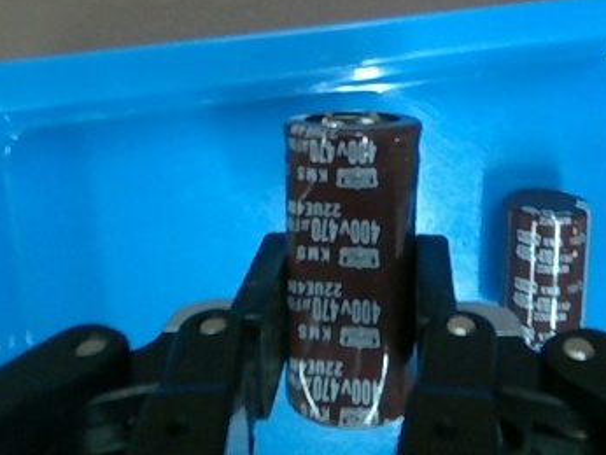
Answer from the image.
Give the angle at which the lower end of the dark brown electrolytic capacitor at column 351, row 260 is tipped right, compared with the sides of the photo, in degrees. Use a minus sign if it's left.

-2

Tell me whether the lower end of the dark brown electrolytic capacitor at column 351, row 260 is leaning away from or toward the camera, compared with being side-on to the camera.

Away

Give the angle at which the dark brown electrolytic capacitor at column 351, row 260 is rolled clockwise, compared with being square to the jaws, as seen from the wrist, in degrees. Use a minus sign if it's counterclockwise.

4

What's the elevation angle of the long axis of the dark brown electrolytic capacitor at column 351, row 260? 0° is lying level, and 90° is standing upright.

4 degrees

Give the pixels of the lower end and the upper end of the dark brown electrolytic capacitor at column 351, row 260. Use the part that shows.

column 344, row 427 and column 358, row 112

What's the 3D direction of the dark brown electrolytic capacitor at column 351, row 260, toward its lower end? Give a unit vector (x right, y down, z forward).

(-0.02, 0.96, 0.28)

